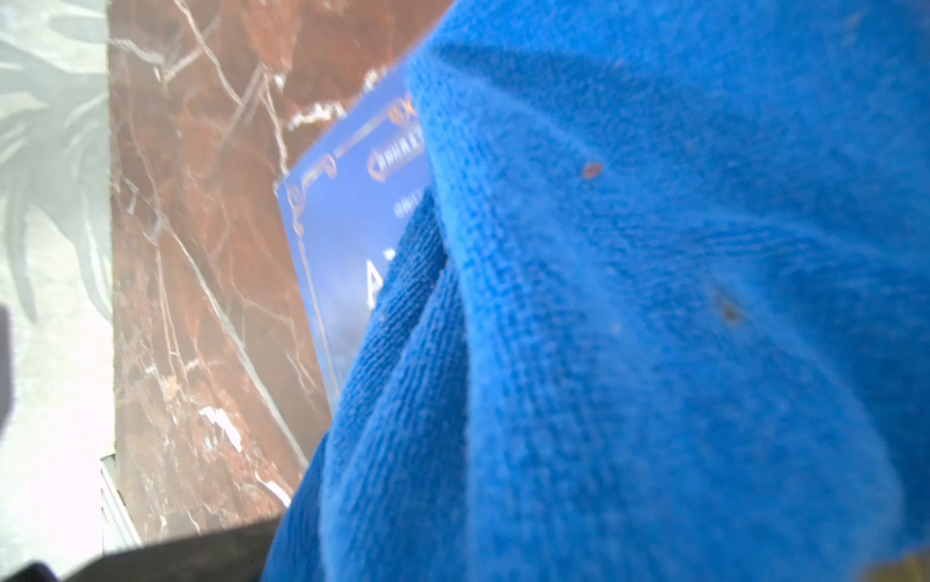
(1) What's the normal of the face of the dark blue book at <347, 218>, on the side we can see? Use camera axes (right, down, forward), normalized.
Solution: x=-0.53, y=0.09, z=-0.84
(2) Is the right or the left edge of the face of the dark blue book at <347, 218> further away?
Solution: left
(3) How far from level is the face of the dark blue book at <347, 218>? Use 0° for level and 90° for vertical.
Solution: 2°
